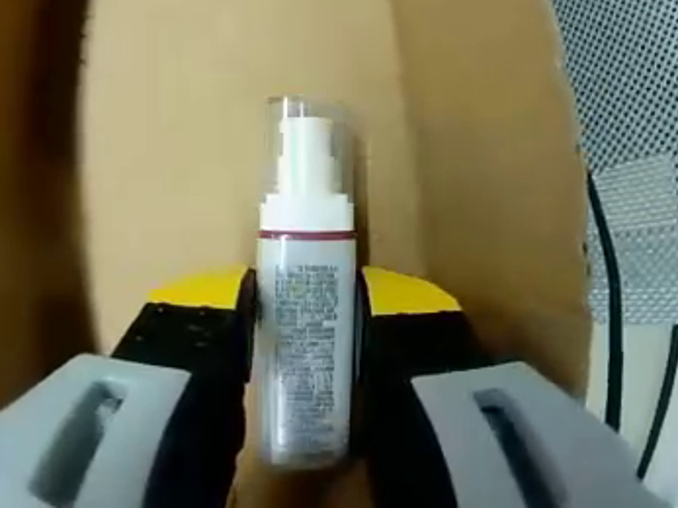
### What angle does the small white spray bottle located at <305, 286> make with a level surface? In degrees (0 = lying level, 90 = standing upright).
10°.

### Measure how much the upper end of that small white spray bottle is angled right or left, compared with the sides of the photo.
Right by 1°.

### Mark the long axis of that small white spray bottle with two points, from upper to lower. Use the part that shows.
<307, 98> and <303, 468>

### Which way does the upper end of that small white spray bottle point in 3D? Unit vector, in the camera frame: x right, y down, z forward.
(-0.01, -1.00, 0.03)

